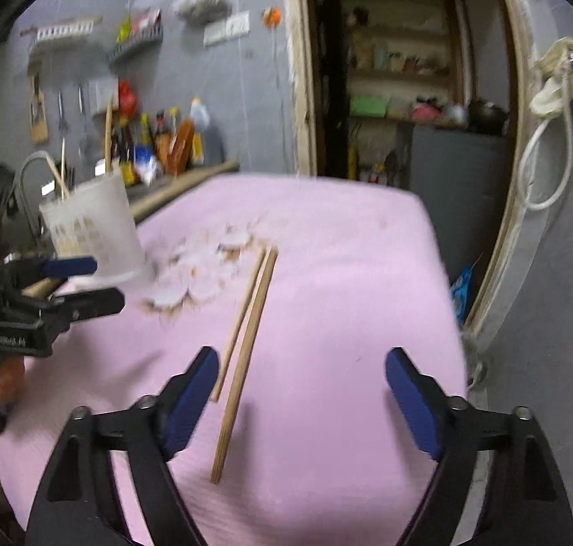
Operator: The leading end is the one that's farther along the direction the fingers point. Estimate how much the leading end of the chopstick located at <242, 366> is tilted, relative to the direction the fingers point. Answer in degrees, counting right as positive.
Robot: 4
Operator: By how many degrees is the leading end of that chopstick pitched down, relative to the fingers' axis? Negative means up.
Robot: -22
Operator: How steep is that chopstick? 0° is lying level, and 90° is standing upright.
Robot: 1°.
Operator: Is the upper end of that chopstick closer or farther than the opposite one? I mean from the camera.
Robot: Farther.
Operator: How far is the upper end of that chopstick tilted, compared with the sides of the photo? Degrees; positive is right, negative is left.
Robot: 14
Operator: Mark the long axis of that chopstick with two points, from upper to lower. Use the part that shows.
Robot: <275, 247> and <215, 484>
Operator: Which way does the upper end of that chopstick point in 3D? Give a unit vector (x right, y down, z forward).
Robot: [0.11, -0.58, 0.81]
